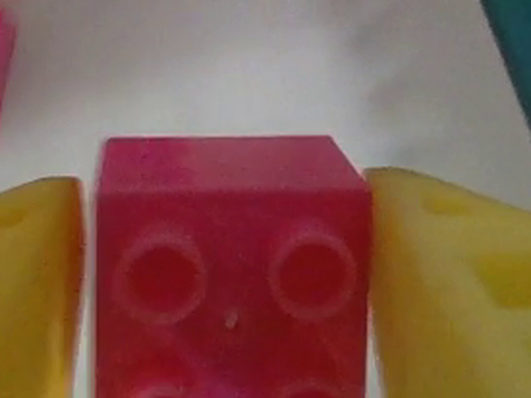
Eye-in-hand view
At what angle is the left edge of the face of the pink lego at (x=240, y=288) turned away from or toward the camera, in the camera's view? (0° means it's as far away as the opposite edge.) Toward by 6°
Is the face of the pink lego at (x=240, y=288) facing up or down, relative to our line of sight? Down
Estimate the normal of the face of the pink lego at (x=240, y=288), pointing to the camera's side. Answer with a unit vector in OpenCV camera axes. x=0.12, y=0.37, z=-0.92
